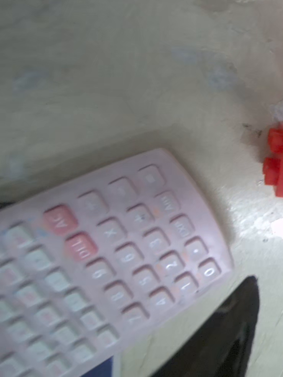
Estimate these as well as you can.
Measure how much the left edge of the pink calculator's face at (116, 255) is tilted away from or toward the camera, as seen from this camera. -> Away from the camera by 14°.
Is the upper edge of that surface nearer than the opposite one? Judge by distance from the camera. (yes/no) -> Yes.
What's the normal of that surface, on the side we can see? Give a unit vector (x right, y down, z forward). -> [-0.20, 0.31, -0.93]
